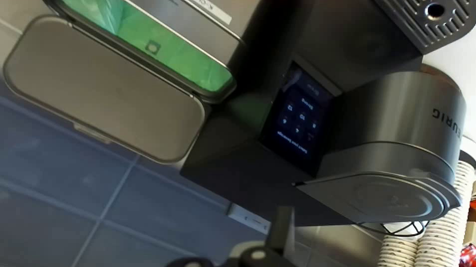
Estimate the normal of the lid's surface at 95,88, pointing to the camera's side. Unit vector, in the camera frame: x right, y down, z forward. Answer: x=0.19, y=0.09, z=-0.98
